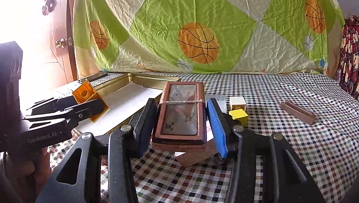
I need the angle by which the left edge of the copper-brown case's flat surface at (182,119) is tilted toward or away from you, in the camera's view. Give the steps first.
Normal (right, down, forward): [-0.05, -0.67, -0.74]
Result: Away from me by 3°
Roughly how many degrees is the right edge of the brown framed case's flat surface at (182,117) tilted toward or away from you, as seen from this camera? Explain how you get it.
Normal (right, down, forward): [-0.06, -0.67, -0.74]
Result: Toward me by 3°
